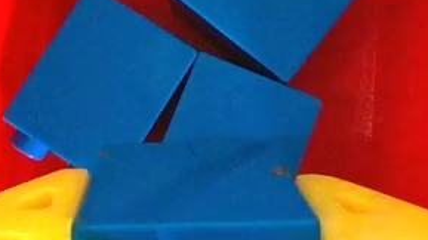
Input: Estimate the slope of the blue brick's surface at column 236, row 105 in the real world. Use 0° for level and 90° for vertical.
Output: 1 degree
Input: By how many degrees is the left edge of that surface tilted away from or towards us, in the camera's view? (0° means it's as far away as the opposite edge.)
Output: Towards us by 4 degrees
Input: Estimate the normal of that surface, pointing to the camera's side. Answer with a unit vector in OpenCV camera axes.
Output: [0.03, 0.01, -1.00]
